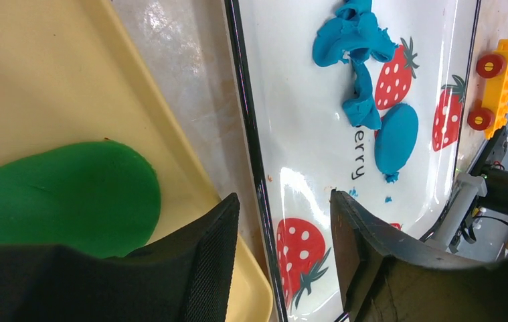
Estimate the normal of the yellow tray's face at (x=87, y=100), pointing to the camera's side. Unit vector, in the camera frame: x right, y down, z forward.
x=0.54, y=0.27, z=-0.79
